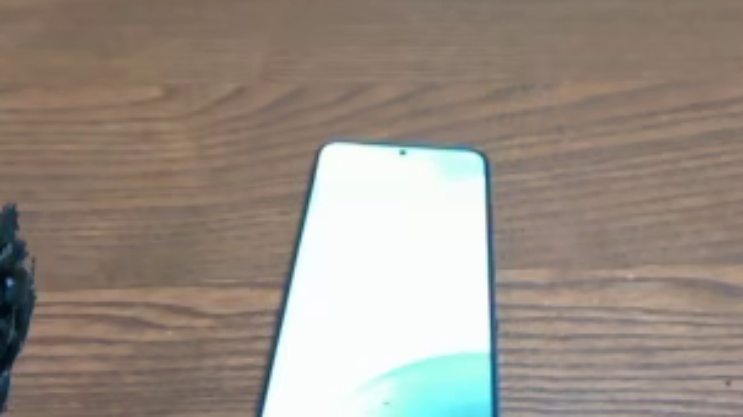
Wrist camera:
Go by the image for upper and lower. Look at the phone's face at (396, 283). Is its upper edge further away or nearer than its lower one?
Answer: further away
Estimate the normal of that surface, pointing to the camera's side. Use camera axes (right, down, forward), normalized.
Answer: x=0.00, y=-0.71, z=-0.71
